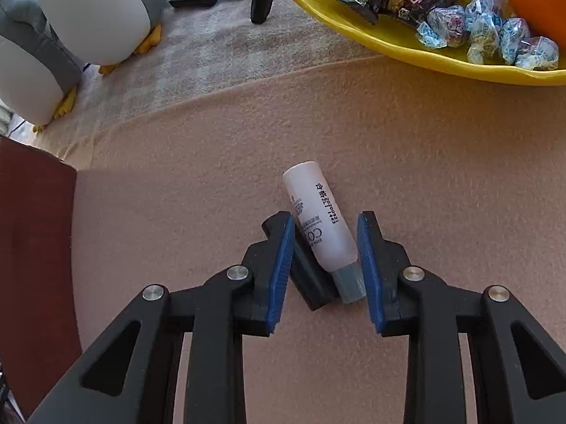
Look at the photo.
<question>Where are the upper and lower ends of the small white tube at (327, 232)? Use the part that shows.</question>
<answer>(296, 165) and (359, 299)</answer>
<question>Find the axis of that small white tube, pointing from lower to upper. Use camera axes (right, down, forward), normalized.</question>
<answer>(-0.37, -0.91, 0.19)</answer>
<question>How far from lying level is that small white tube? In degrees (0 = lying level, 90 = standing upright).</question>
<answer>5°</answer>
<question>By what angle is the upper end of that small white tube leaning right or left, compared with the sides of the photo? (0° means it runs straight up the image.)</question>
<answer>left by 25°</answer>
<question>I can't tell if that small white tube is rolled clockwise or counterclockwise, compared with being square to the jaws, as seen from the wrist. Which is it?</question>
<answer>counterclockwise</answer>
